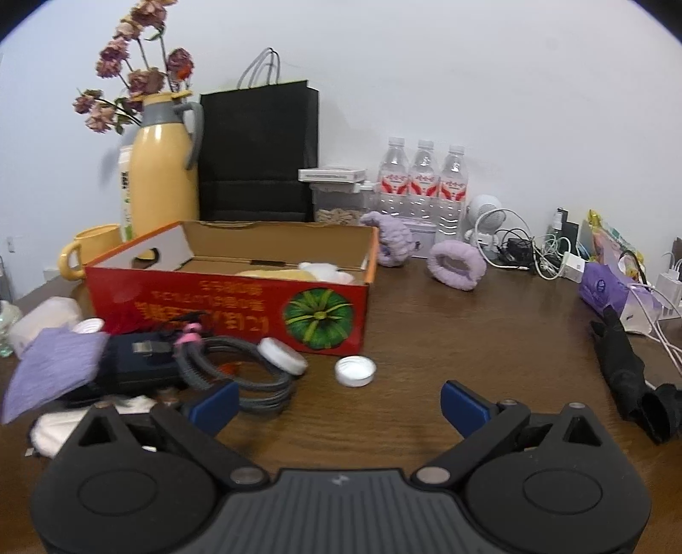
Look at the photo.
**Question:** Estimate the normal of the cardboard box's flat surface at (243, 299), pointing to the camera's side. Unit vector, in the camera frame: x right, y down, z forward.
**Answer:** x=-0.12, y=0.38, z=-0.92

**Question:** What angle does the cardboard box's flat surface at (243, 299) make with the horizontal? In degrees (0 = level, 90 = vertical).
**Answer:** 88°

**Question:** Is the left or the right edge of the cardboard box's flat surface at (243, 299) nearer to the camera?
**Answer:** The right edge

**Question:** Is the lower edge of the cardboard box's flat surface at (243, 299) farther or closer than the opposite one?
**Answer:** Farther

